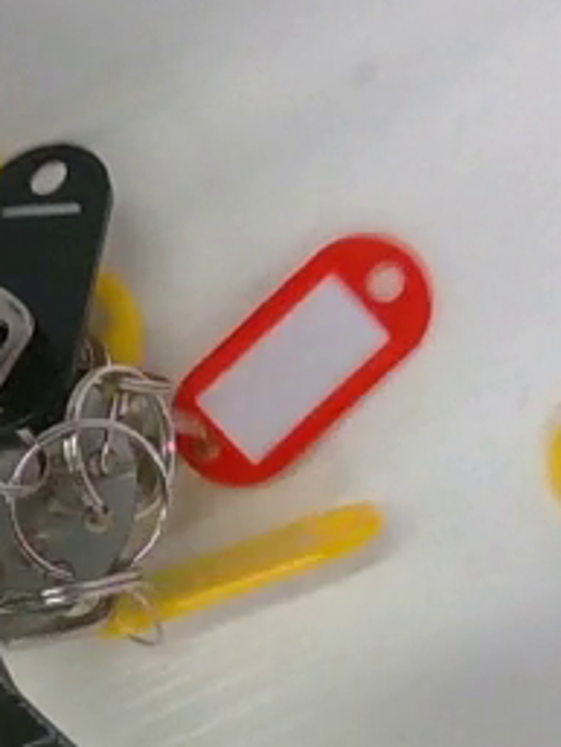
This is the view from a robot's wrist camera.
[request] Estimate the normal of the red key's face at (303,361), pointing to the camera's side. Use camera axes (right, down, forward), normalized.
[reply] x=0.13, y=-0.11, z=-0.99
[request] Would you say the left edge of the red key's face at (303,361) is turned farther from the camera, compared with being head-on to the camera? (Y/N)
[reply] N
